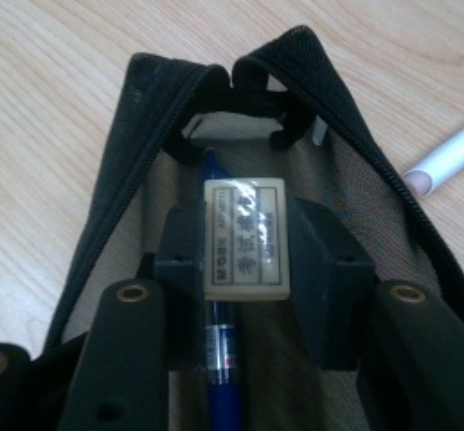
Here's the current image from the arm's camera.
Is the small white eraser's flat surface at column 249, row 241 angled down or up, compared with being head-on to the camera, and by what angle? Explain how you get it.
Normal (right, down, forward): x=0.04, y=-0.31, z=-0.95
Result: 14° up
